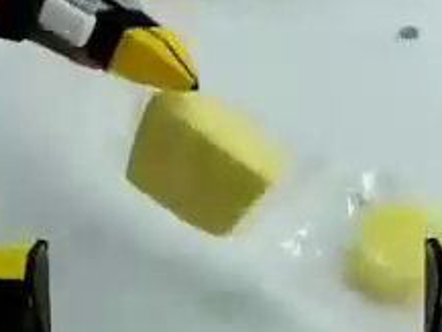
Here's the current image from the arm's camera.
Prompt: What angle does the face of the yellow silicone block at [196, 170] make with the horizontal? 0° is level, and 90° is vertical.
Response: 72°

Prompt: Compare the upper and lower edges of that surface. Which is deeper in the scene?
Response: the lower edge

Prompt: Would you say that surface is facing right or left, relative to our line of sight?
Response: left

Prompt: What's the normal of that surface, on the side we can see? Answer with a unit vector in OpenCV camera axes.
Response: x=-0.32, y=0.47, z=-0.82

